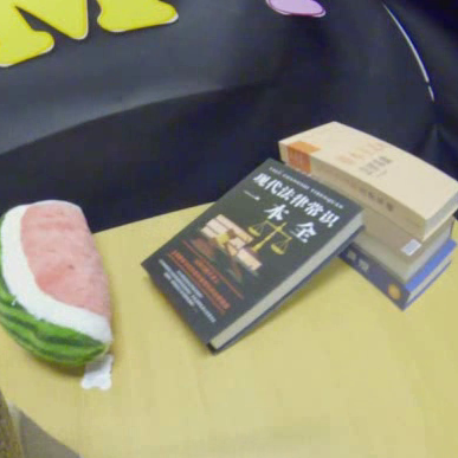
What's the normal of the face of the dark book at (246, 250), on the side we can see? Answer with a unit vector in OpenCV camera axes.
x=-0.31, y=-0.61, z=-0.74
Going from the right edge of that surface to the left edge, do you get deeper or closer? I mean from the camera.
deeper
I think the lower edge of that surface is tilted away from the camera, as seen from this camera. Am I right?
nope
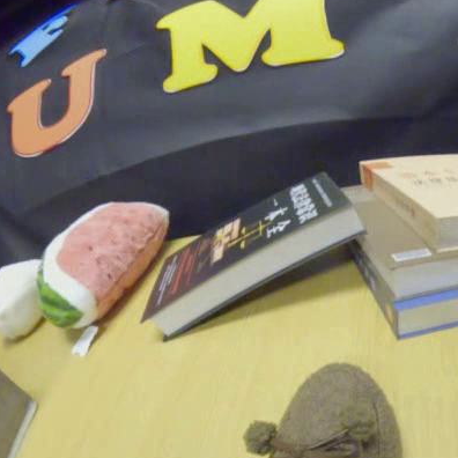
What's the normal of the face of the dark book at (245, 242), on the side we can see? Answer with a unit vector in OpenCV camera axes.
x=-0.57, y=-0.77, z=-0.29
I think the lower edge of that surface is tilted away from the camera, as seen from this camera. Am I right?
nope
